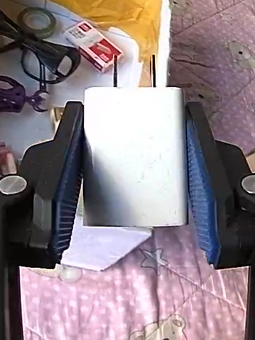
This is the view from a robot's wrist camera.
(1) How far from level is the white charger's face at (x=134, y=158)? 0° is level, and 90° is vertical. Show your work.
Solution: Normal (right, down, forward): [-0.02, -0.07, -1.00]
Up: [0.29, -0.43, -0.86]
Result: 29°.
